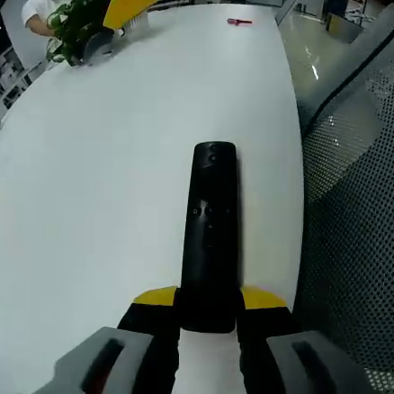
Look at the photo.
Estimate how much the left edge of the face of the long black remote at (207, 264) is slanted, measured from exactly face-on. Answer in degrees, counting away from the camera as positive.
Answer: 4
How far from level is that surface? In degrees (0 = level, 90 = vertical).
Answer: 3 deg
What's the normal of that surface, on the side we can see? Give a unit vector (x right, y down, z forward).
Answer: [-0.11, -0.38, -0.92]
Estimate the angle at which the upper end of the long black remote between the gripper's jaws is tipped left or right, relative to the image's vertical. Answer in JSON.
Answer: {"direction": "right", "degrees": 1}
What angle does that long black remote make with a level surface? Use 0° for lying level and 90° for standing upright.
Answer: 3 deg
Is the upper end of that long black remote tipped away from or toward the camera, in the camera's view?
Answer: away
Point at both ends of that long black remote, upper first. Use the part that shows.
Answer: (214, 142) and (210, 332)
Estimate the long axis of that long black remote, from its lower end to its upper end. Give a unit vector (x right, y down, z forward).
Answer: [0.05, -0.93, 0.37]
